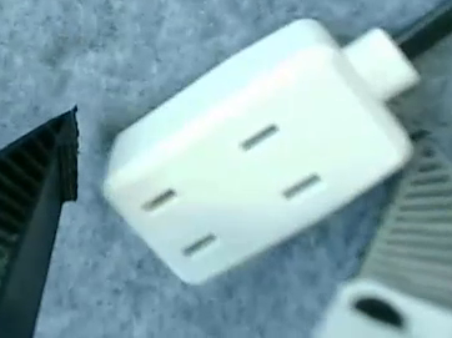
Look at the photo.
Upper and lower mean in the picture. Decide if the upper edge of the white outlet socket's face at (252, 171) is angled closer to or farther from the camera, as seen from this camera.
Closer
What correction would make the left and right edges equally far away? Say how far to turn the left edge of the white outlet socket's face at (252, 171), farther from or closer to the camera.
Turn it closer to the camera by 1 degree
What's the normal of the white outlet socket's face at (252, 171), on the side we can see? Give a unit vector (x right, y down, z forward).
[-0.05, 0.59, -0.81]
